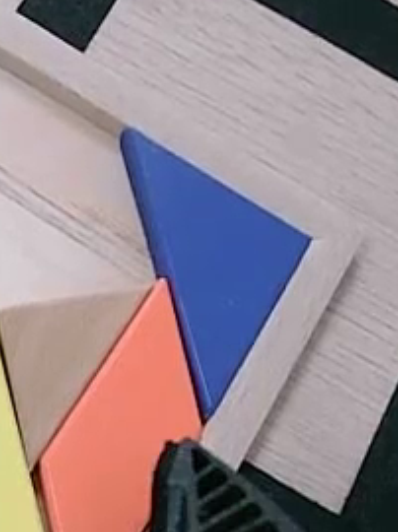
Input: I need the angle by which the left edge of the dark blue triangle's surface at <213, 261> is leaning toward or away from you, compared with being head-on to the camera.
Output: toward me by 19 deg
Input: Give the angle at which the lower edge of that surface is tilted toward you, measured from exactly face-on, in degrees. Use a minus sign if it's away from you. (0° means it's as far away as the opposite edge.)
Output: 20
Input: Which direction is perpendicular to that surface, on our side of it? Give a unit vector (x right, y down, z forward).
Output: x=0.29, y=-0.33, z=-0.90
